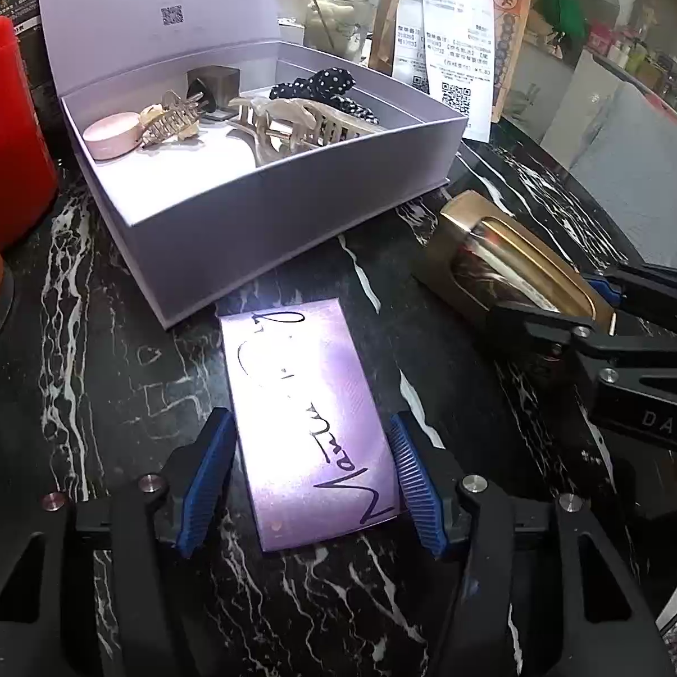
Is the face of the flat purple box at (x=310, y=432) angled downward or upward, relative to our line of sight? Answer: up
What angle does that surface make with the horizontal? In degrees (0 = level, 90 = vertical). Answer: 3°
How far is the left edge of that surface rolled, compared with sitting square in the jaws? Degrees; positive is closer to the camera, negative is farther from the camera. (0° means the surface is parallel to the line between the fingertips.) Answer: 1
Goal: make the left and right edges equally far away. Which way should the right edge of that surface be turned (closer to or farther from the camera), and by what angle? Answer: turn it closer to the camera by 3°
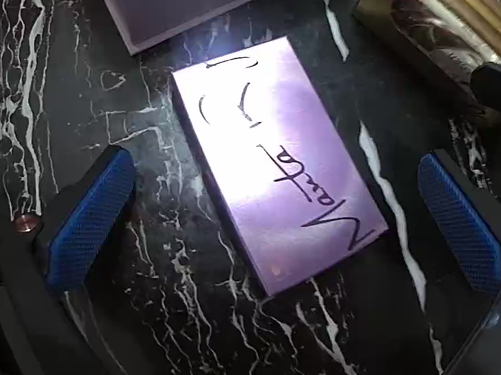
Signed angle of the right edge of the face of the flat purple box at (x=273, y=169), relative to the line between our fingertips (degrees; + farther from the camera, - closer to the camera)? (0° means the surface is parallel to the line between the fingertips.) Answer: 10
